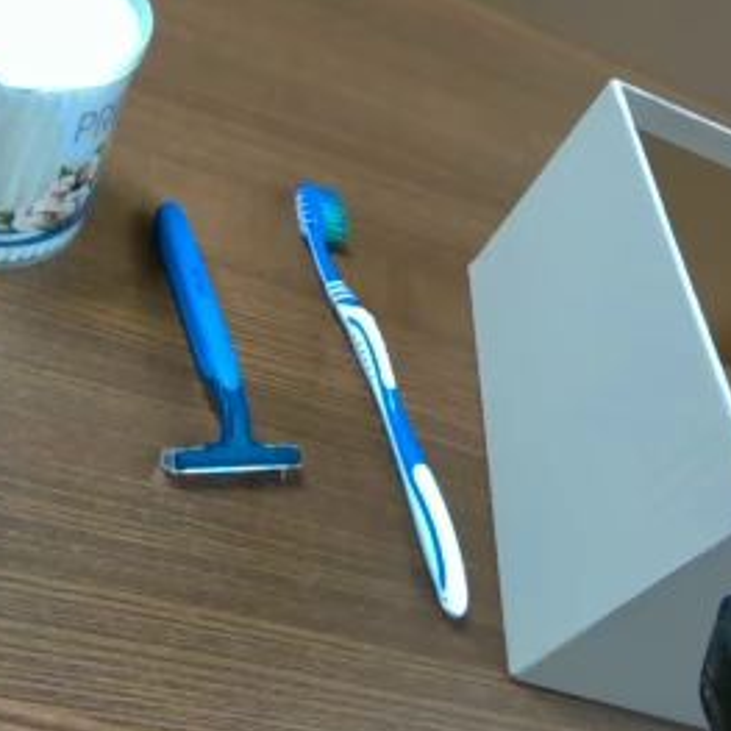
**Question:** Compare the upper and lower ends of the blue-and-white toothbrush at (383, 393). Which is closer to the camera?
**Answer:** lower

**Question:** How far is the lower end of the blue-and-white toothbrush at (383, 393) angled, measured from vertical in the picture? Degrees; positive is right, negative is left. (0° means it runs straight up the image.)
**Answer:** 21

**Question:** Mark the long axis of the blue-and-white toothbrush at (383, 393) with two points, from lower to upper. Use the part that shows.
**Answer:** (469, 614) and (301, 184)

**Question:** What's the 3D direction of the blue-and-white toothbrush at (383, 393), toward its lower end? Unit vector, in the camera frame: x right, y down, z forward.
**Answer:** [0.30, 0.79, -0.54]

